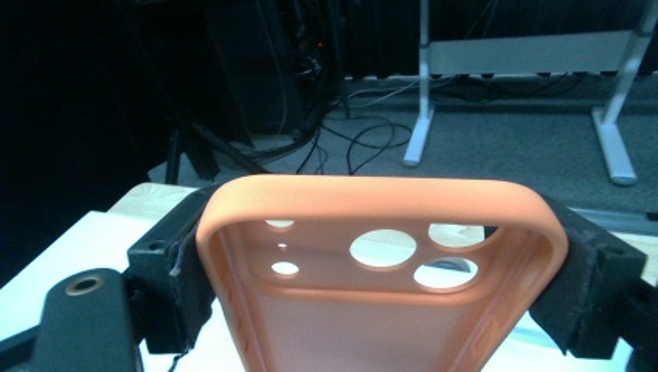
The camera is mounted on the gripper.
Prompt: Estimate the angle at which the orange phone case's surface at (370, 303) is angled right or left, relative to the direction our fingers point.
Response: 4 deg left.

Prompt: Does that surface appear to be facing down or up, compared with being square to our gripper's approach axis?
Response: Down.

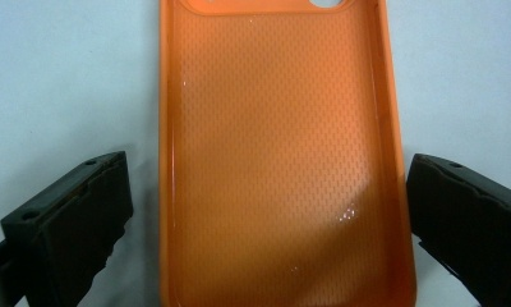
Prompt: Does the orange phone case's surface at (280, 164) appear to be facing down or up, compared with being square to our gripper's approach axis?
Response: Up.

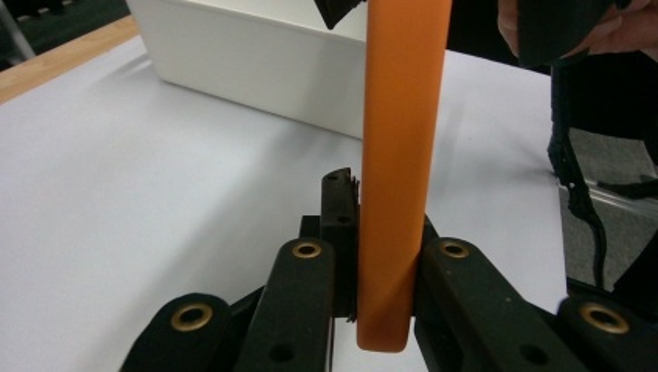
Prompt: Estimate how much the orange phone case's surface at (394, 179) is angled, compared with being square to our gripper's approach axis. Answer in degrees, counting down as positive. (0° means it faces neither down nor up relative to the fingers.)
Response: 4

